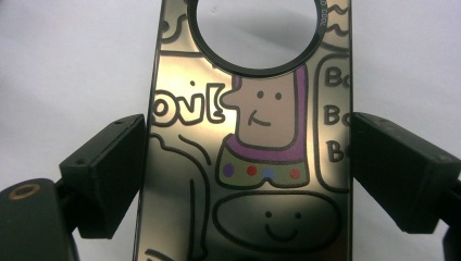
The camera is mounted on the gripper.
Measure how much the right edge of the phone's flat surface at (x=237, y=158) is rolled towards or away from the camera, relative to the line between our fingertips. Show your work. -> Normal (right, down, forward): x=-0.01, y=-0.13, z=-0.99
Line between the fingertips: x=1.00, y=0.01, z=0.01
Result: towards by 1°
